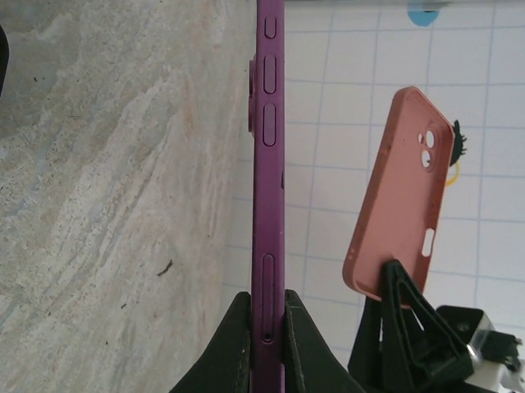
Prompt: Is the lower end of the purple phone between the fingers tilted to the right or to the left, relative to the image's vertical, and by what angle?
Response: 0 degrees

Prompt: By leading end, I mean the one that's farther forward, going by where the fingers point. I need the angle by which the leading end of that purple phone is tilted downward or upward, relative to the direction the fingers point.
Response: 55 degrees up

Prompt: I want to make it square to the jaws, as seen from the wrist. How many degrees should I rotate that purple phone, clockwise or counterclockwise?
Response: turn it 1 degree CCW

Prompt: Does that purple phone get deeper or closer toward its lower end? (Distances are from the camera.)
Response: closer

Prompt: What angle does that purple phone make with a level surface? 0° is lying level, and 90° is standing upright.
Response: 6 degrees

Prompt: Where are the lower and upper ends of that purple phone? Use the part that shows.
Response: (267,392) and (269,0)

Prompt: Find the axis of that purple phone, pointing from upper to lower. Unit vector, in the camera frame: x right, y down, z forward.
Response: x=-0.01, y=0.99, z=-0.13

